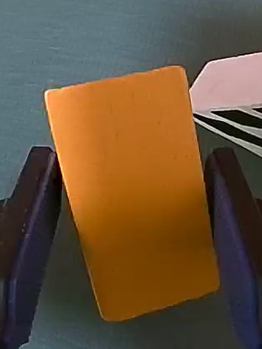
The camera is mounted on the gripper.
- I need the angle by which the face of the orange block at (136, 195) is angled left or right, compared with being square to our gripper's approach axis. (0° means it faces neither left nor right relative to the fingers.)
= right by 11°
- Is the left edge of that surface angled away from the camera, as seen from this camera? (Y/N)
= N
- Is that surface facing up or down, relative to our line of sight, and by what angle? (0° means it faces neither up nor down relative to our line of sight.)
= down by 22°
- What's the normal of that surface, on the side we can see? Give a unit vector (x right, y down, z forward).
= [0.20, 0.33, -0.92]
